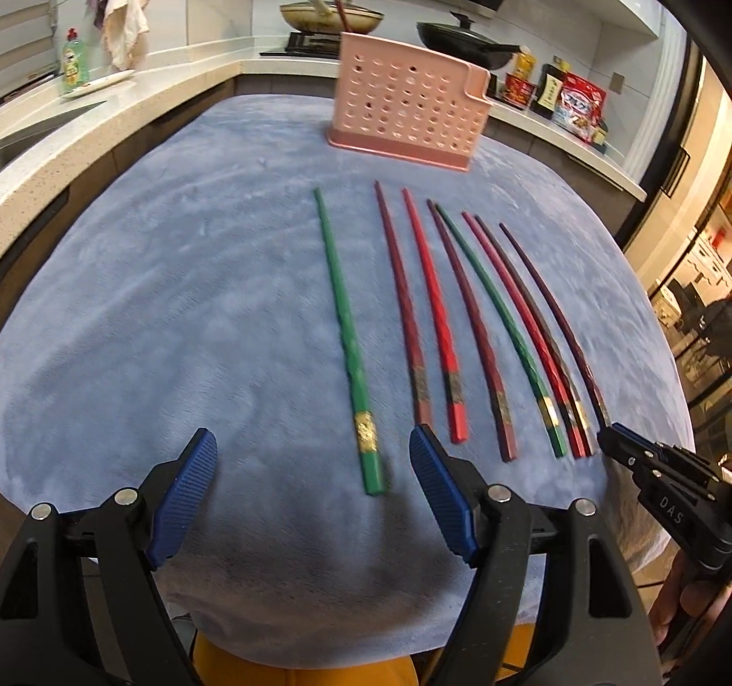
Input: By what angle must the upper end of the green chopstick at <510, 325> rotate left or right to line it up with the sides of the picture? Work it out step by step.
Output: Ends: upper <435, 204>; lower <563, 456>
Result: turn it right by 27°
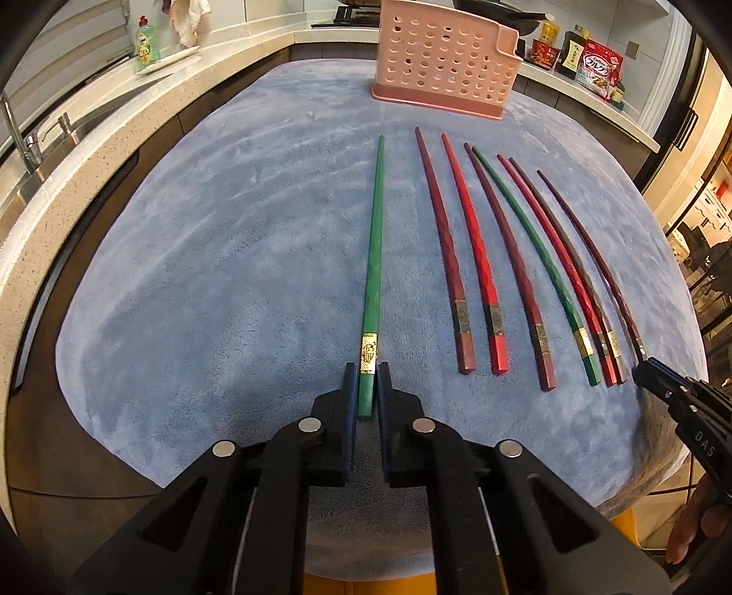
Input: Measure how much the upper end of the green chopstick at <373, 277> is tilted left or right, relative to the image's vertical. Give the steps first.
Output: Ends: upper <382, 135>; lower <363, 419>
Result: right by 4°
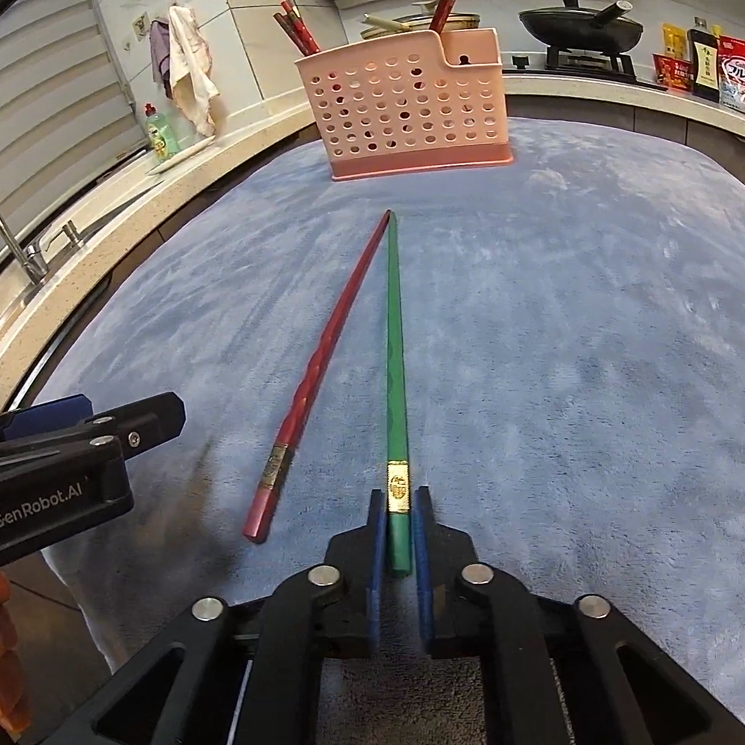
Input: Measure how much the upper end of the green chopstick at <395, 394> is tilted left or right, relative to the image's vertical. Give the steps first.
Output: Ends: upper <392, 213>; lower <400, 576>
Result: left by 1°
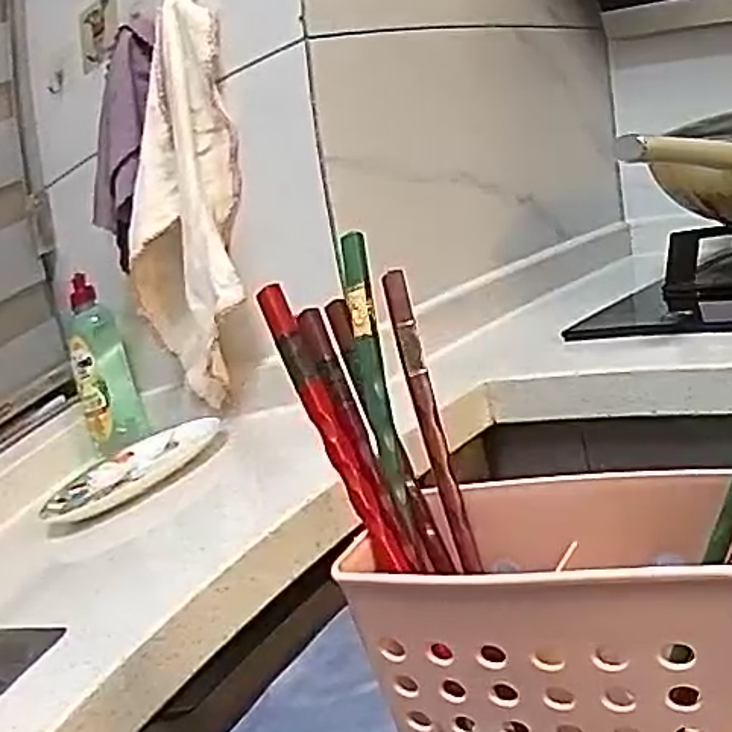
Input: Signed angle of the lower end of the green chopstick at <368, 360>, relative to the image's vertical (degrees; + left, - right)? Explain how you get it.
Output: Ends: lower <394, 488>; upper <347, 231>
Result: -10
